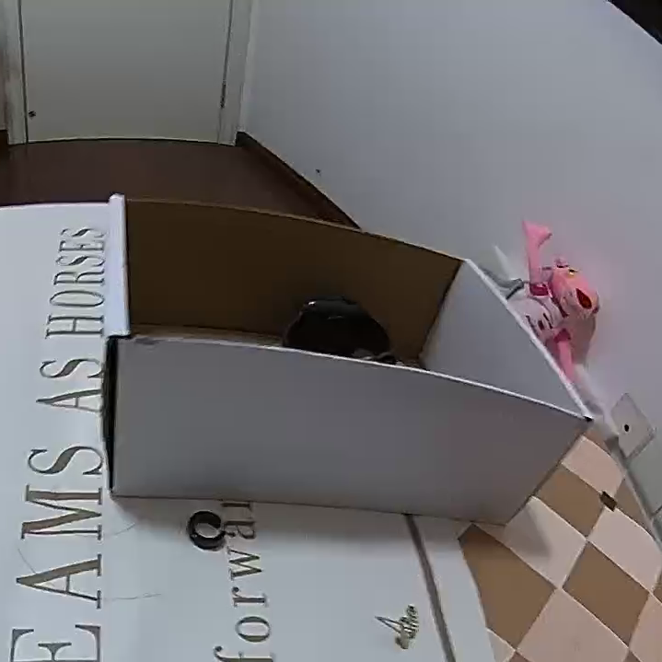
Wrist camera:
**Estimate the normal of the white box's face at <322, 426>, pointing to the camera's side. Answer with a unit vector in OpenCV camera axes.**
[0.25, 0.58, -0.78]

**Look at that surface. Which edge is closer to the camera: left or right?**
the left edge

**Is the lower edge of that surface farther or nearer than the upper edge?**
farther

